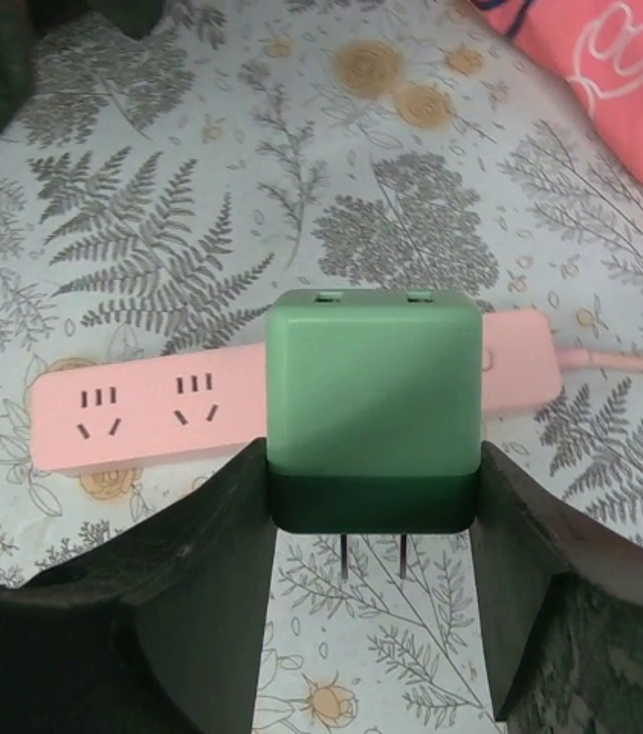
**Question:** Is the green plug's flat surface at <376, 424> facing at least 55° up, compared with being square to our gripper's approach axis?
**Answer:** no

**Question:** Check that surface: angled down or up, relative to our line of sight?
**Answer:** down

